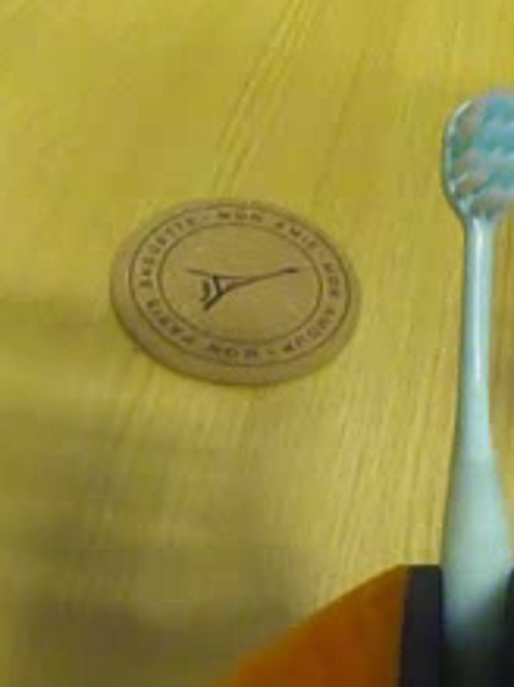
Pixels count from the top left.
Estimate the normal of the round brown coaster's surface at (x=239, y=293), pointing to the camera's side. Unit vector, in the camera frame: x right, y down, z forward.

x=0.11, y=-0.58, z=-0.81

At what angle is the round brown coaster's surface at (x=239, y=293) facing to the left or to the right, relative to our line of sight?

7 deg to the right

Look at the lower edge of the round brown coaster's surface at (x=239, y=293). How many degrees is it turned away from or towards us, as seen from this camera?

39 deg towards us

